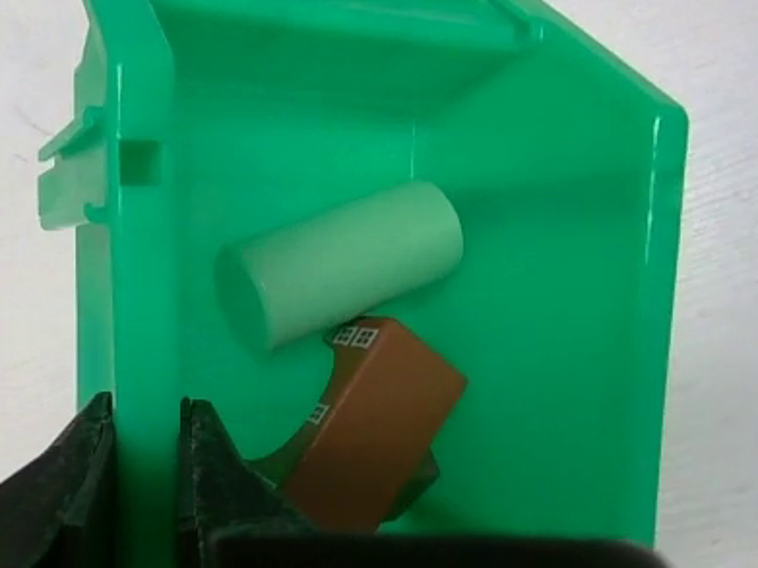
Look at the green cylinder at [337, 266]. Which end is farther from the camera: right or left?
Right.
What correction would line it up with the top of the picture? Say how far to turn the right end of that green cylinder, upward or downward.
Turn it down by 24°.
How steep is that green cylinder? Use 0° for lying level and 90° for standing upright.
27°.
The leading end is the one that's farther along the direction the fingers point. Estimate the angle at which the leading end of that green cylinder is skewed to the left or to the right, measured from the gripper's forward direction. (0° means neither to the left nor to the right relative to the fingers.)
Right by 64°.
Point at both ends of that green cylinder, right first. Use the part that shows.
[456, 213] and [226, 317]
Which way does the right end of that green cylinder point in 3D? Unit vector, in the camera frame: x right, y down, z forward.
[0.82, -0.38, 0.43]
